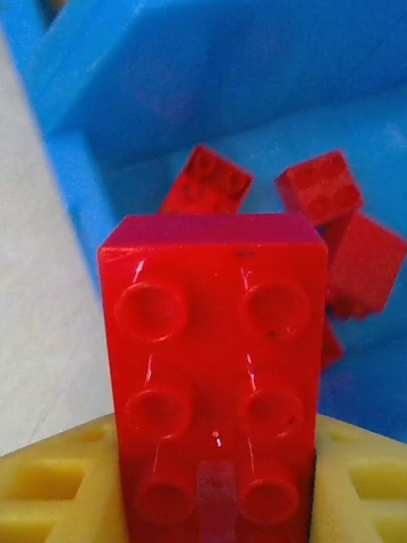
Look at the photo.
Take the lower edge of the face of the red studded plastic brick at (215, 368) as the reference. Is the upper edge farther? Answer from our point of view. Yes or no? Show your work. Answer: Normal (right, down, forward): [-0.01, 0.23, -0.97]
Result: No
